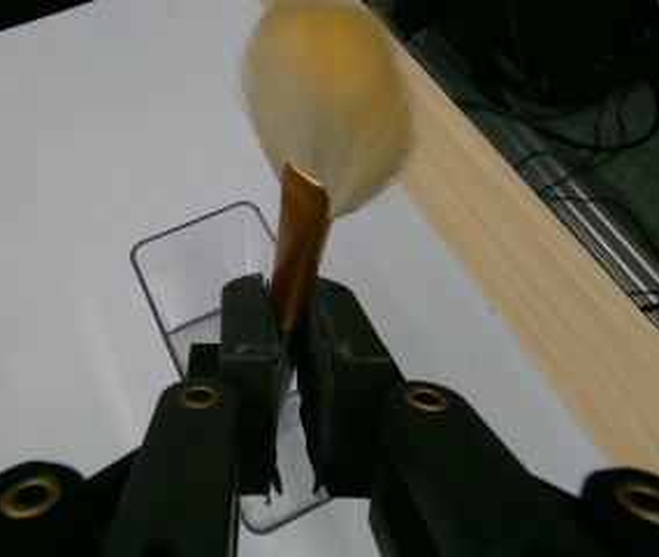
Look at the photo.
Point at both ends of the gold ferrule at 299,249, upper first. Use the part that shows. 314,166 and 285,330
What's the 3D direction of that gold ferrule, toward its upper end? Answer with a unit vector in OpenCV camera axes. [0.18, -0.77, -0.61]
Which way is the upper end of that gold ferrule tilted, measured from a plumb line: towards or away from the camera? away from the camera
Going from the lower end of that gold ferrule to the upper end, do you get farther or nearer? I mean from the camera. nearer
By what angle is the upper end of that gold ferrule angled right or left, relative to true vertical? 0 degrees
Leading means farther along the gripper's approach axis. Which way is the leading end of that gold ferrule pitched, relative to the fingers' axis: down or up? down
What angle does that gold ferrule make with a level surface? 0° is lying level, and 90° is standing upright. 65 degrees
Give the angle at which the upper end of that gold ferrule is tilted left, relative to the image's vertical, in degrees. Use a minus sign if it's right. -10
